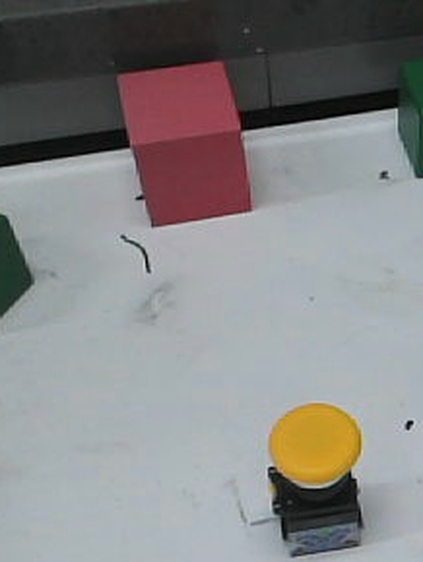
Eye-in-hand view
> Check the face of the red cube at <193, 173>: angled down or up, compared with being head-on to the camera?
Down
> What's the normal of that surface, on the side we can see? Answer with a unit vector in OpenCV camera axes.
[0.16, 0.74, -0.65]
